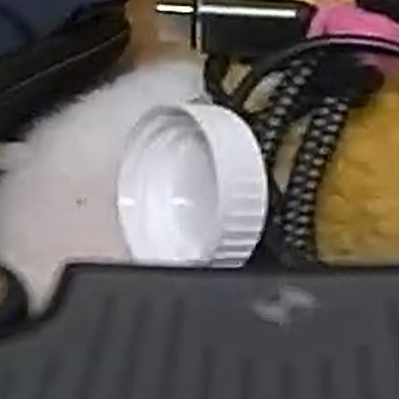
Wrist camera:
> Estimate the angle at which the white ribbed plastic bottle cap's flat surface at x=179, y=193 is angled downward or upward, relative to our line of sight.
2° upward
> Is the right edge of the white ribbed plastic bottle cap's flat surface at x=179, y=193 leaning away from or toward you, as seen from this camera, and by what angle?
43° toward me
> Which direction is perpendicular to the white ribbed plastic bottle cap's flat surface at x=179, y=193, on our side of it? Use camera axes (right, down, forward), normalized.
x=-0.66, y=-0.02, z=-0.75
